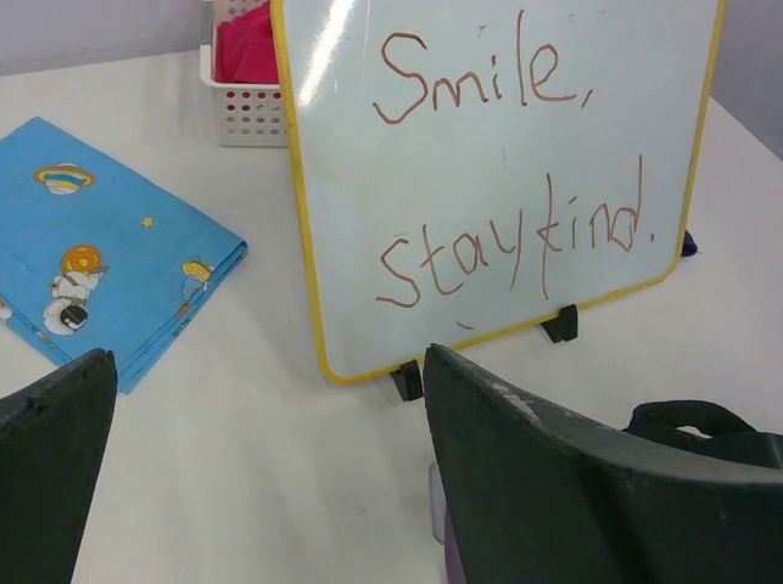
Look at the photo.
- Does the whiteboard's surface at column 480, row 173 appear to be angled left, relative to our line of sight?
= no
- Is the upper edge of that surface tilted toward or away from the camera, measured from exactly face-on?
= toward the camera
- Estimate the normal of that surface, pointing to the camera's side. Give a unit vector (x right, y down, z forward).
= [0.49, 0.33, -0.80]
